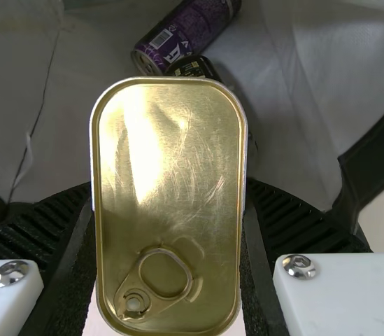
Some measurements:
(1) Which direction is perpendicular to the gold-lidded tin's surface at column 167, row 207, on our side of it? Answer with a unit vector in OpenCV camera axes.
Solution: [0.01, 0.05, -1.00]
